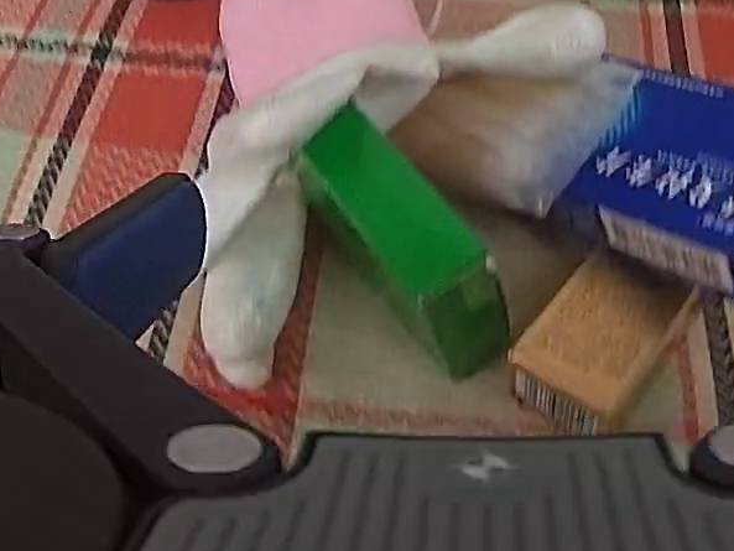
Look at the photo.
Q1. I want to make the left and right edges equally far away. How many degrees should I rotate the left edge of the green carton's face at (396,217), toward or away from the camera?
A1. turn it 8° toward the camera

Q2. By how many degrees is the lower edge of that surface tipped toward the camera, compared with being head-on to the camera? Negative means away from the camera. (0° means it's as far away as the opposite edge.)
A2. 28

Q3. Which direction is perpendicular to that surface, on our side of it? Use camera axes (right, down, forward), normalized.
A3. x=-0.15, y=-0.41, z=-0.90

